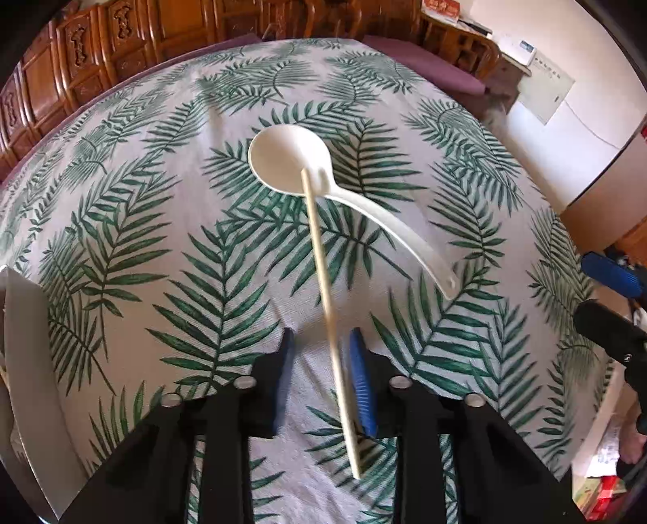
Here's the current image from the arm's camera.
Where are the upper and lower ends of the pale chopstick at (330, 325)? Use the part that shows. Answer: (305, 168) and (356, 479)
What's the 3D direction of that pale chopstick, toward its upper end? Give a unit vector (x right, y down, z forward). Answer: x=-0.15, y=-0.91, z=0.37
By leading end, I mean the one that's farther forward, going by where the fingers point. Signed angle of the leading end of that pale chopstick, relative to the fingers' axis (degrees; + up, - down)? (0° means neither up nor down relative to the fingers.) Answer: 55
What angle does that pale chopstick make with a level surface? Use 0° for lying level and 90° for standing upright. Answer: 2 deg.
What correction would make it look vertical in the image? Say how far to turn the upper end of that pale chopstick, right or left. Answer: Turn it 9 deg right.
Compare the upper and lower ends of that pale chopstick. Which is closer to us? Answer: Lower.
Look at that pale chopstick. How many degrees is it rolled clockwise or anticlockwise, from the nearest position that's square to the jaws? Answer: 11 deg anticlockwise.
